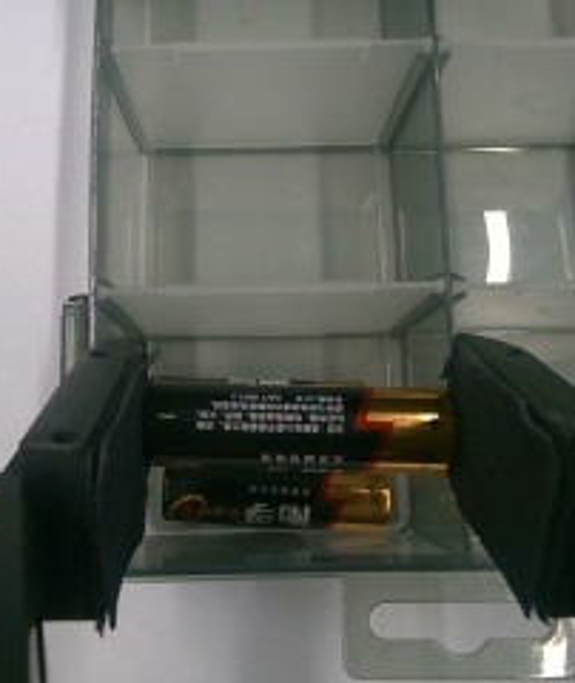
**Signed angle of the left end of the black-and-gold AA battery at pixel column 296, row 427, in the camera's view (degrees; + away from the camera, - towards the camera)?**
-4

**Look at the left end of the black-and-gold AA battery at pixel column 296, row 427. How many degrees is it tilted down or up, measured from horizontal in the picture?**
3° up

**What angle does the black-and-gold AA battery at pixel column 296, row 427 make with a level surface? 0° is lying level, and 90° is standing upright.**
0°

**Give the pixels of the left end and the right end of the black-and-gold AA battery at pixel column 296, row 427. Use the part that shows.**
column 145, row 419 and column 454, row 435

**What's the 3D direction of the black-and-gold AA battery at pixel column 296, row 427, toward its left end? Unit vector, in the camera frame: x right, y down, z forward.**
(-1.00, -0.05, -0.04)

